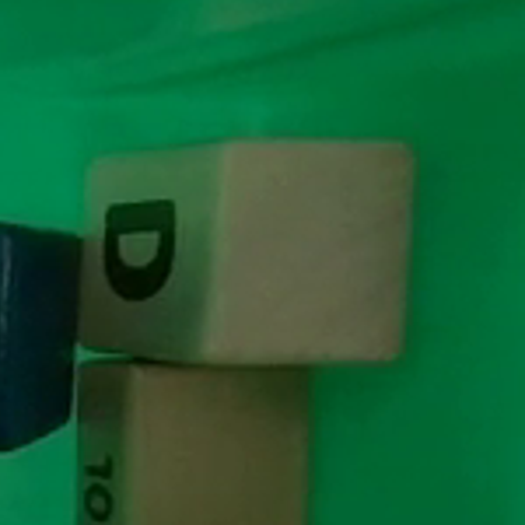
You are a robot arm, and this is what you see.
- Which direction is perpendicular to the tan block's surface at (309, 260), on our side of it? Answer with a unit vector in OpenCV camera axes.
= [0.59, 0.04, -0.81]
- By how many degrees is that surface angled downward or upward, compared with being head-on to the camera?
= 3 deg downward.
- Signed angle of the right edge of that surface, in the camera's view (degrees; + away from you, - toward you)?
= 37
